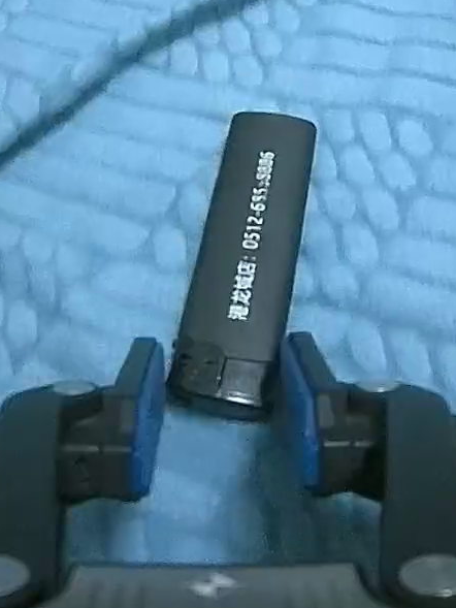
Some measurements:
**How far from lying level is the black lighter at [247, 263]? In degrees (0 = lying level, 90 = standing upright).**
4°.

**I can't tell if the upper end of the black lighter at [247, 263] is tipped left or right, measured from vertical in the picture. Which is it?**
Right.

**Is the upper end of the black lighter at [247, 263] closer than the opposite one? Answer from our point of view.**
Nope.

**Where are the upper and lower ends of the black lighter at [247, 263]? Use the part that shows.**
[274, 112] and [219, 414]

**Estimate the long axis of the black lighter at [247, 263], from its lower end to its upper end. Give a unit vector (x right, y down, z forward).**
x=0.17, y=-0.89, z=0.43

